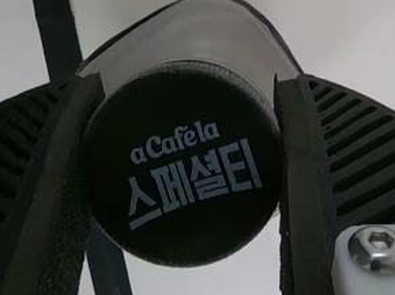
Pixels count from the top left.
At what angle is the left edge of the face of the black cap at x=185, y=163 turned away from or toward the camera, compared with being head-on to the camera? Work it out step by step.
Normal (right, down, forward): [-0.11, 0.33, -0.94]
Result: 8 deg away from the camera
